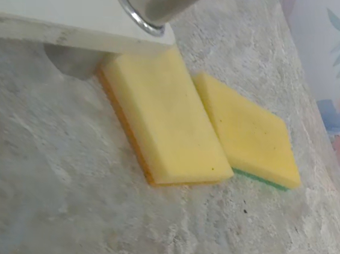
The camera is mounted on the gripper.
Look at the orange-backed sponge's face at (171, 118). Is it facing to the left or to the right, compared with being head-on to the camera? Right.
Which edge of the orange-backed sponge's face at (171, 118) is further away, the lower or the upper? Upper.
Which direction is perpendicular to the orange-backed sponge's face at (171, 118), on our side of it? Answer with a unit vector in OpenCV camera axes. [0.64, -0.44, -0.63]
